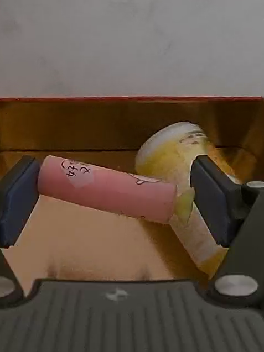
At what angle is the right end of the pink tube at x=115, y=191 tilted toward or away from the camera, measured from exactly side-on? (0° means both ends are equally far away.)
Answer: 0 deg.
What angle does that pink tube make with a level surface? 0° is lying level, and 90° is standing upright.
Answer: 2 deg.
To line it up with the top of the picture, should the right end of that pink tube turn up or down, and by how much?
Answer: Turn it 14 deg up.
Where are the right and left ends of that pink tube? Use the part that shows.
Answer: x=191, y=209 and x=39, y=171
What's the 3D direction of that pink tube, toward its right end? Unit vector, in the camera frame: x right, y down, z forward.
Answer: [0.97, 0.24, 0.03]
